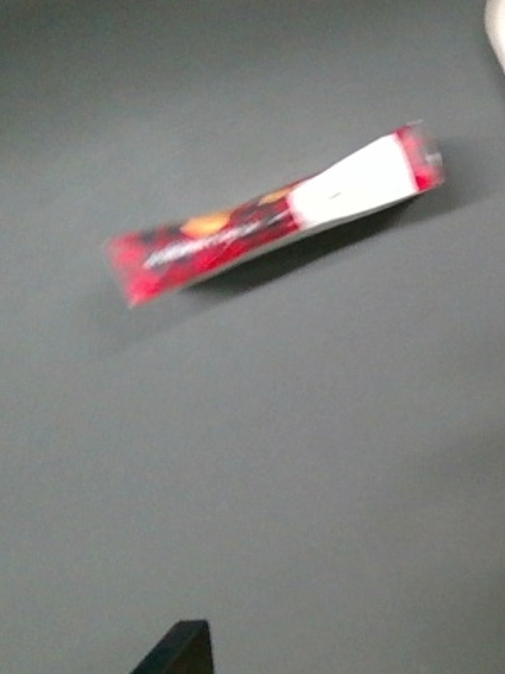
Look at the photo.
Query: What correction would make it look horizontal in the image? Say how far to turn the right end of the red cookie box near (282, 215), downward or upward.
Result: Turn it down by 23°.
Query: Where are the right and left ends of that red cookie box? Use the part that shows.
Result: (438, 150) and (118, 285)
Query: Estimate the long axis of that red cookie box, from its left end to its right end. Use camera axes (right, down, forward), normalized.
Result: x=0.89, y=-0.41, z=-0.19
